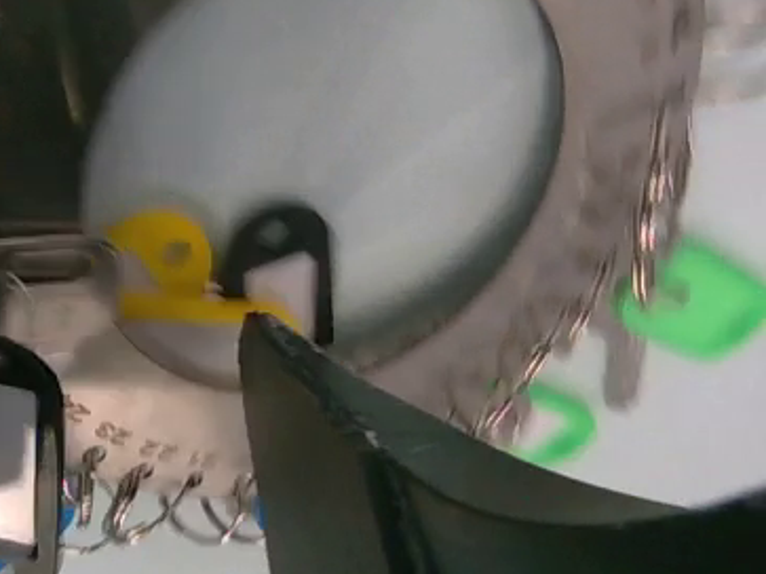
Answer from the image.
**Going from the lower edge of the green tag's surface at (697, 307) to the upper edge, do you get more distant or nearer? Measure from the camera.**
nearer

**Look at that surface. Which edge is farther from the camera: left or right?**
right

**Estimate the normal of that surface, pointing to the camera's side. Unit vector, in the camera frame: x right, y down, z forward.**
x=0.43, y=0.62, z=-0.66

